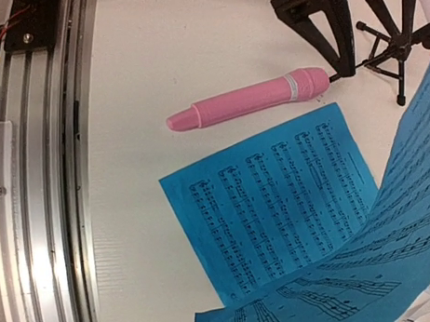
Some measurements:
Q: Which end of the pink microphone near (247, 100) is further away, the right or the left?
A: right
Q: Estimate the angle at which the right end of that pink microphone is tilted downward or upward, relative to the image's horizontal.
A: 17 deg up
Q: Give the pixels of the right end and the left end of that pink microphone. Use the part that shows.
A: (329, 78) and (167, 126)
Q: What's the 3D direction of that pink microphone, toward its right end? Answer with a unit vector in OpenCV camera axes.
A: x=0.91, y=-0.34, z=0.24
